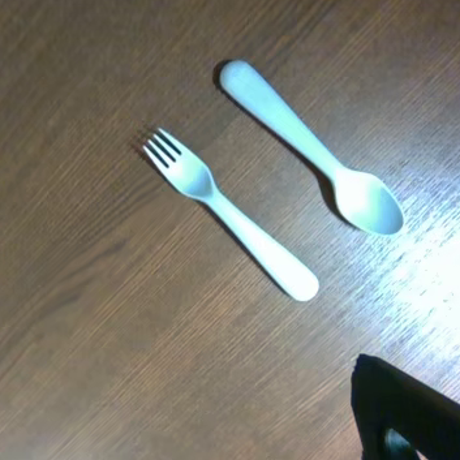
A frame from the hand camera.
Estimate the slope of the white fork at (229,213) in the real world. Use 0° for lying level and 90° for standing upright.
0°
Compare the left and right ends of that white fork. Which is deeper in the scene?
Right
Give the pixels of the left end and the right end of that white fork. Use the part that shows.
(151,136) and (313,296)
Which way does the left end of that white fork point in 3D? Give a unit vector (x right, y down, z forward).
[-0.69, -0.69, -0.22]
